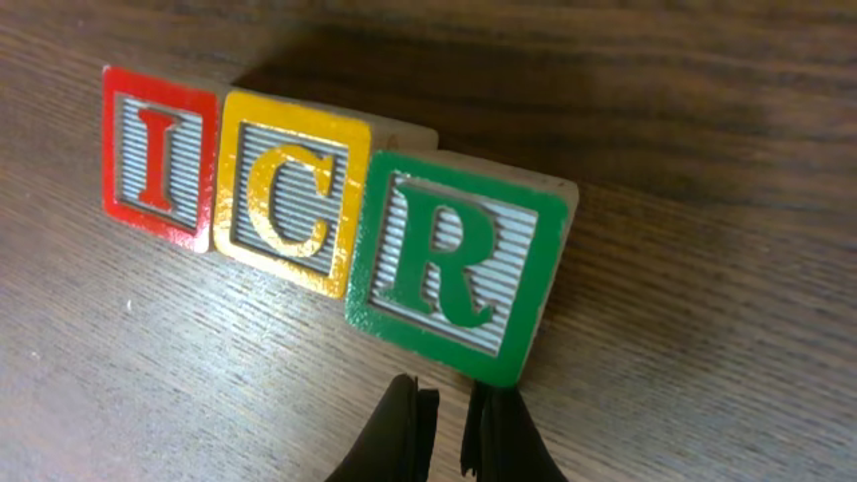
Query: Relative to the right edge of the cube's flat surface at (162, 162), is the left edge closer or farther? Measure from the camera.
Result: Farther
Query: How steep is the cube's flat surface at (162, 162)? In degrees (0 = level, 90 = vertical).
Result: 1°
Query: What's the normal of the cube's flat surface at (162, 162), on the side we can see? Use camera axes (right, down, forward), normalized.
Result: [-0.37, 0.20, -0.91]
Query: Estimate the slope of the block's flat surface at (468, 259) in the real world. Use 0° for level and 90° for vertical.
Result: 1°
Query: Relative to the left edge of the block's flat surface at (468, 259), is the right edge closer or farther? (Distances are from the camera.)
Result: Closer
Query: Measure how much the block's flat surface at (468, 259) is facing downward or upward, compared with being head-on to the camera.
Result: 14° down
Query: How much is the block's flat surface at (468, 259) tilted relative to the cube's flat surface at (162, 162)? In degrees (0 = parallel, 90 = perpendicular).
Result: 1°
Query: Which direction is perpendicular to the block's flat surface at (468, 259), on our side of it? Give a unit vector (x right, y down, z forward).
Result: [-0.35, 0.19, -0.92]
